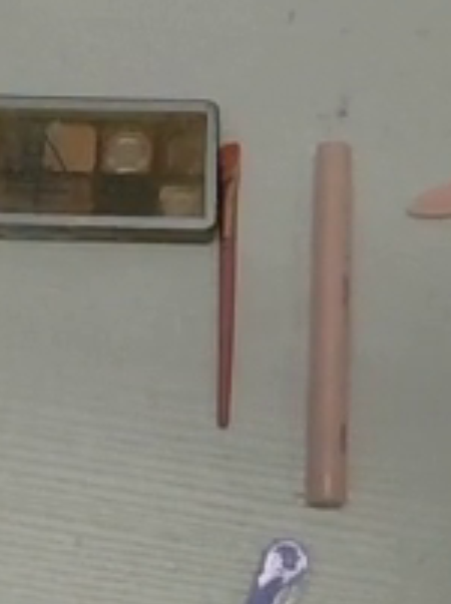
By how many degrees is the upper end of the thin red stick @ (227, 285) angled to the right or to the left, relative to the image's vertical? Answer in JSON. {"direction": "right", "degrees": 1}
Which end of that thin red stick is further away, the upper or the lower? upper
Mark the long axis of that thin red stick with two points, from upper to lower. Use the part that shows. (230, 142) and (223, 428)
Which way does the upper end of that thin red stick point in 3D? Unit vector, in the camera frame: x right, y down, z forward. (0.02, -0.95, 0.30)
